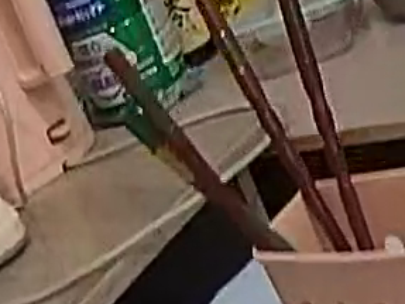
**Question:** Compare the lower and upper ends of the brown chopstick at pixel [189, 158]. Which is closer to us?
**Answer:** upper

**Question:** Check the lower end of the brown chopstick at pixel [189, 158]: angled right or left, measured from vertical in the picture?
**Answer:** right

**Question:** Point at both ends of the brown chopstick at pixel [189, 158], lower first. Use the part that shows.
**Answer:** [278, 262] and [104, 51]

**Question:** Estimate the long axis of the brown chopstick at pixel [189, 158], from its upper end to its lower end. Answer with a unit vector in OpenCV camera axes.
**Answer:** x=0.64, y=0.74, z=0.21

